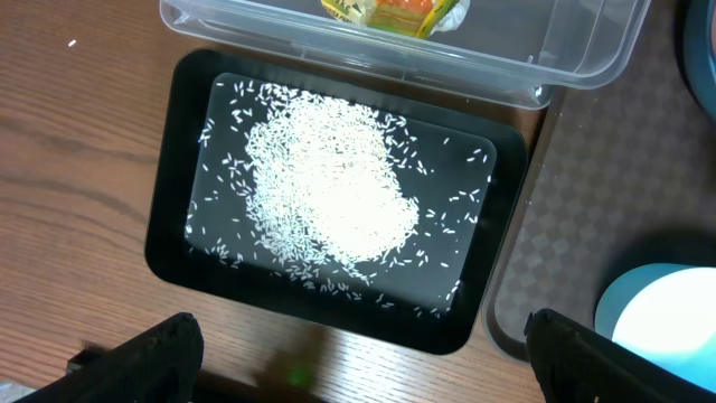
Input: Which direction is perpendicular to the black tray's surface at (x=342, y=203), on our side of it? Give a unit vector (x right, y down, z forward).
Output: x=-0.07, y=0.14, z=-0.99
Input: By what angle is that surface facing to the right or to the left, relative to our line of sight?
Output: 6 degrees to the left
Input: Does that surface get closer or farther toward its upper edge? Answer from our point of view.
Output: closer
